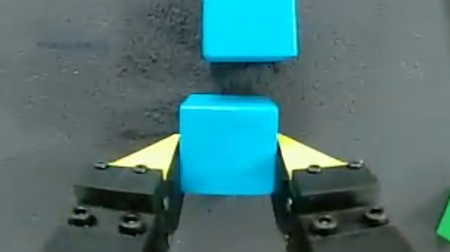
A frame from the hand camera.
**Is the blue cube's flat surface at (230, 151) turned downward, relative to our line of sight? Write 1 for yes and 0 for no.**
1

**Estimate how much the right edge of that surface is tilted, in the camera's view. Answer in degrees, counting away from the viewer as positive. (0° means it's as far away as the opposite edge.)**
2

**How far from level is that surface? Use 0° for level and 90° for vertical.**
6 degrees

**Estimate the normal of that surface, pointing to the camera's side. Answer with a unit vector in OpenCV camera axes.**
[0.01, 0.24, -0.97]

